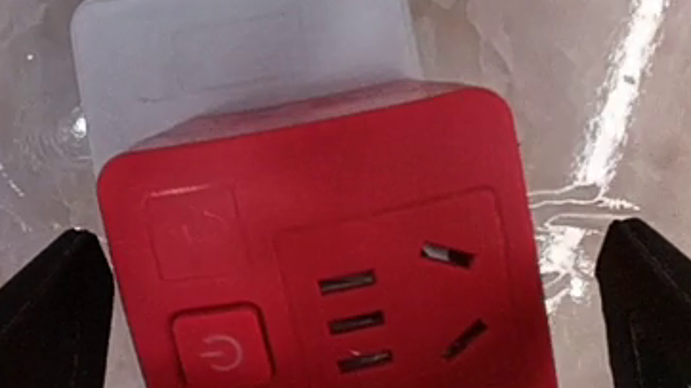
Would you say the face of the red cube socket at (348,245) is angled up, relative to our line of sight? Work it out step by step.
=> Normal (right, down, forward): [0.07, 0.17, -0.98]
Result: no
